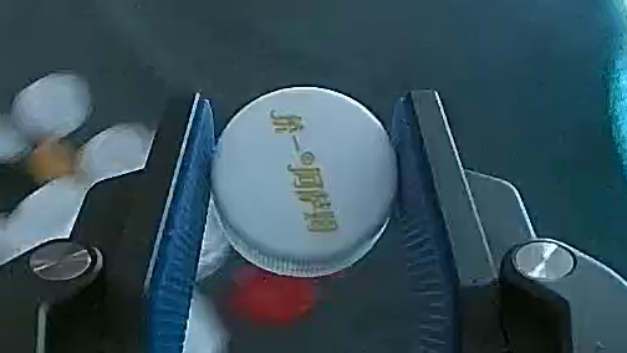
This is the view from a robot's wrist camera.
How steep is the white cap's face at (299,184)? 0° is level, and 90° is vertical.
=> 20°
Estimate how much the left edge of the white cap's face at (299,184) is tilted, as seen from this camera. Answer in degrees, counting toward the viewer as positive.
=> -1
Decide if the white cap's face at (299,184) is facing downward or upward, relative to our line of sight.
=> Up
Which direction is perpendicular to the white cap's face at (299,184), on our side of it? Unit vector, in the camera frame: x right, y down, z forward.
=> x=0.00, y=-0.33, z=-0.94
